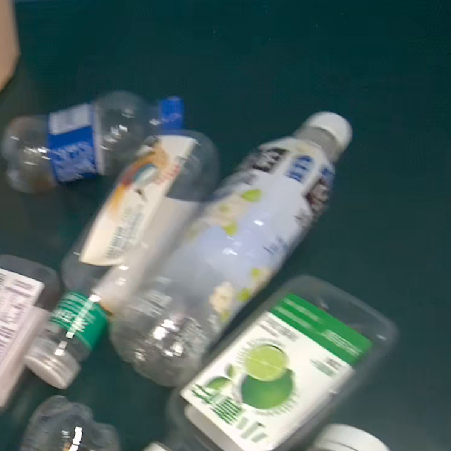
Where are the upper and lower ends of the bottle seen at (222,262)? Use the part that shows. (340,116) and (136,370)
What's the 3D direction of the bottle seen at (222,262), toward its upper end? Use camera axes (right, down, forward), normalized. [0.51, -0.65, 0.56]
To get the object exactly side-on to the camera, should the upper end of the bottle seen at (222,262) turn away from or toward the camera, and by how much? turn it toward the camera by 34 deg
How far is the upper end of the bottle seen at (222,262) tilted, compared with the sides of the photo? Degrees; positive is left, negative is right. -39
